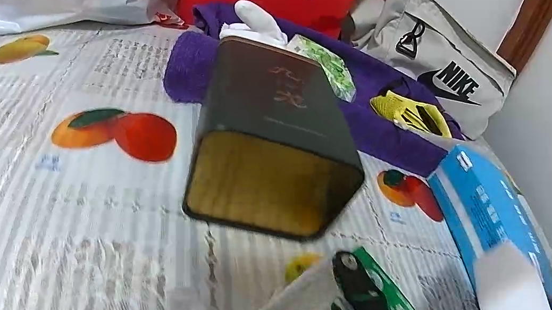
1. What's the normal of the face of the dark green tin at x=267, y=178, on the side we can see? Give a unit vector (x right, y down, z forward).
[0.05, 0.63, -0.78]
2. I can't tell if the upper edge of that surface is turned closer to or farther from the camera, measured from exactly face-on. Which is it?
Closer to the camera
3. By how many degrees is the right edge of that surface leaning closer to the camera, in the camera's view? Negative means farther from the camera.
-2
